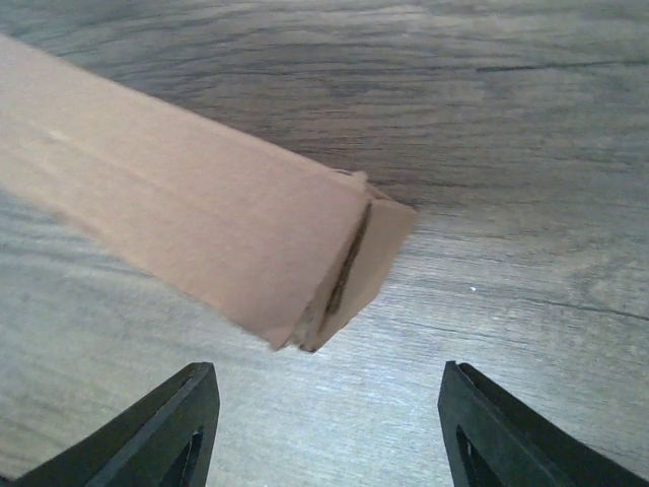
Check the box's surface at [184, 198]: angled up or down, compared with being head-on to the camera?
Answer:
Up.
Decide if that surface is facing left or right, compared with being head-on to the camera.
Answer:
Left.
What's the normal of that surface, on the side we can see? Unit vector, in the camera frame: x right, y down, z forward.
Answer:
x=-0.16, y=-0.34, z=-0.93
